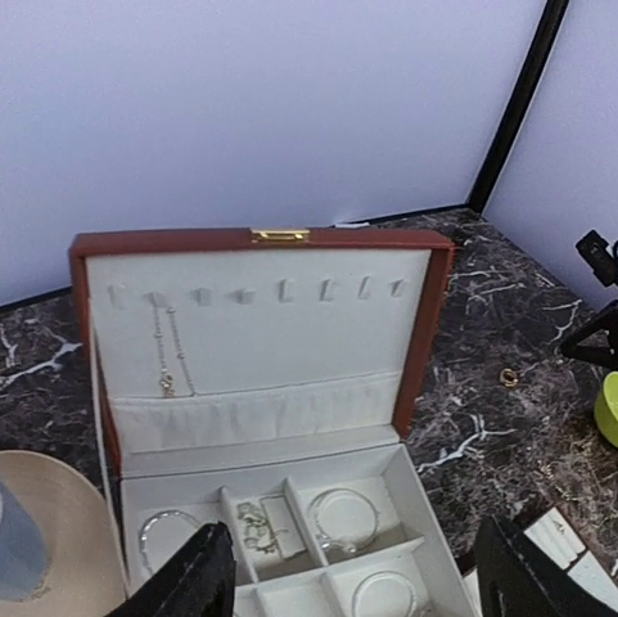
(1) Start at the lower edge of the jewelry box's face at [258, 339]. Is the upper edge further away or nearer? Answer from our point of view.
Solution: nearer
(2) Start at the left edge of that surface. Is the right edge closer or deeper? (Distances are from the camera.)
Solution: deeper
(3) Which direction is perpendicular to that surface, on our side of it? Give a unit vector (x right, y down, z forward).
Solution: x=0.28, y=0.47, z=-0.84
